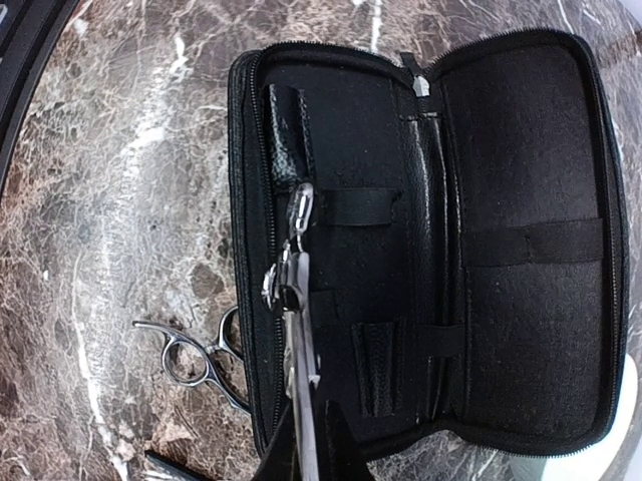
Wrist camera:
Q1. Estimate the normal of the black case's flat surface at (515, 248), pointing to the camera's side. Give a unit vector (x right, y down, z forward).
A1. x=-0.71, y=0.05, z=-0.71

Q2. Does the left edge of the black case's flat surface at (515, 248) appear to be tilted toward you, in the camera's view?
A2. No

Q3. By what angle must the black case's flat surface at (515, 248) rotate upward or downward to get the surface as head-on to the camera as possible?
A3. Turn it upward by 4 degrees

